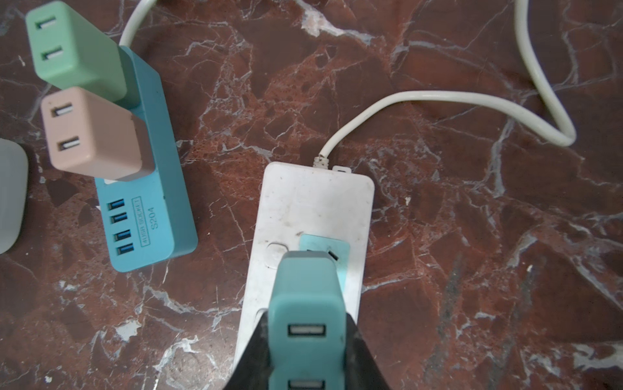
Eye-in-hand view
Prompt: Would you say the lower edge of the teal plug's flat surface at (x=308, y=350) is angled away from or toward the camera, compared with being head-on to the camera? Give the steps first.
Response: Normal (right, down, forward): x=0.03, y=0.07, z=-1.00
Result: Away from the camera

